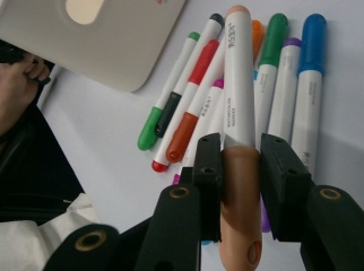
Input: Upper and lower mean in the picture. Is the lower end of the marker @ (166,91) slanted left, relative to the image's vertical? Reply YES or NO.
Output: YES
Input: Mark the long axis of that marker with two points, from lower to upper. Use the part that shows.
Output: (139,148) and (195,31)
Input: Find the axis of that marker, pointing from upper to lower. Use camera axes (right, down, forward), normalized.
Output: (-0.43, 0.90, 0.03)
